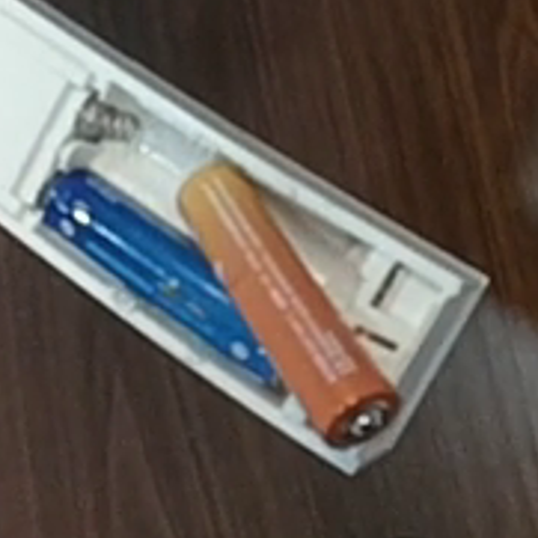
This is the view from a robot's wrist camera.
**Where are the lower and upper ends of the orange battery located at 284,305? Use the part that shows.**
370,438 and 203,169

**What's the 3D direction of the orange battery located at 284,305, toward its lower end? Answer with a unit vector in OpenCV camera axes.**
[0.44, 0.72, -0.54]

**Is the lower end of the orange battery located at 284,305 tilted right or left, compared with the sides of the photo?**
Right

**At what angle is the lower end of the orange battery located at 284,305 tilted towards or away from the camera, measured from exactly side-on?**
Towards the camera by 31 degrees

